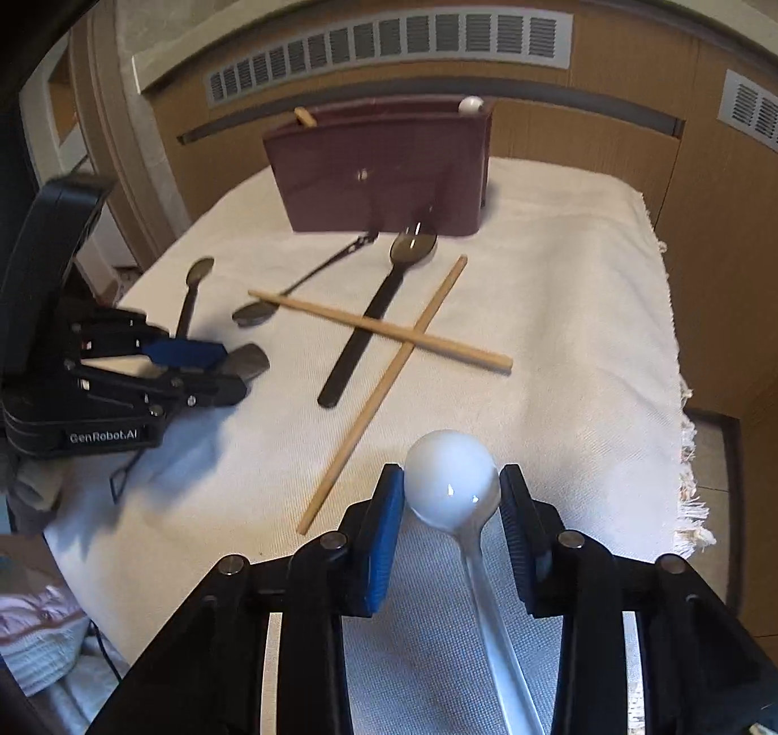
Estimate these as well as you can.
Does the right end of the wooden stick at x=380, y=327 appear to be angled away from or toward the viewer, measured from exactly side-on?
Toward.
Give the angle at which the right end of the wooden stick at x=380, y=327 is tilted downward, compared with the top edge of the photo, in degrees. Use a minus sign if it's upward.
16
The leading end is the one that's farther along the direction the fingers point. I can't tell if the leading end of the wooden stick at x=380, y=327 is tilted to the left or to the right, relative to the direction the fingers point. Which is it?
Left.
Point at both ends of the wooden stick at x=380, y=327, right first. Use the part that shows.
x=511, y=367 and x=248, y=291
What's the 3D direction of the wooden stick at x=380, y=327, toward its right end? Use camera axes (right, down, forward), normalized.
[0.86, 0.29, -0.42]
